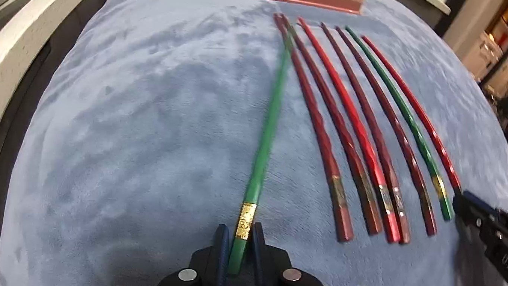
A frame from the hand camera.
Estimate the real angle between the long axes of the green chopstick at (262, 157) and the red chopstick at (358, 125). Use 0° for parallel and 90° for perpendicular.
23°

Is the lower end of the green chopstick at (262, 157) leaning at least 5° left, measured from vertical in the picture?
yep

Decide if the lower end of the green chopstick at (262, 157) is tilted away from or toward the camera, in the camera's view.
toward

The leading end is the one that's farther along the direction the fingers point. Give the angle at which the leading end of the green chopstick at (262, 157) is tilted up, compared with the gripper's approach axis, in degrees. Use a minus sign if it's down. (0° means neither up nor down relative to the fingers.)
49

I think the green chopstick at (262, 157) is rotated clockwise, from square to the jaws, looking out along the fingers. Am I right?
yep

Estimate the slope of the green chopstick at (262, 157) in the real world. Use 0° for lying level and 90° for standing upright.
0°

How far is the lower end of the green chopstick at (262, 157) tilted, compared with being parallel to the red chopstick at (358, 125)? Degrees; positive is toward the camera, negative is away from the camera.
5

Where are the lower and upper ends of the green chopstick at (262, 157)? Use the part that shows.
(230, 275) and (289, 38)

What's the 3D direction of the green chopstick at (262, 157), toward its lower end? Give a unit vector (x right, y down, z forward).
[-0.23, 0.82, -0.53]

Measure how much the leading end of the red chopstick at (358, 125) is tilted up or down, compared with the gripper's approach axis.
up by 51°

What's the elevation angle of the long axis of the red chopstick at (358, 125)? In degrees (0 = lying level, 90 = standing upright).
0°

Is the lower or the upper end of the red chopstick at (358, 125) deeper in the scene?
upper

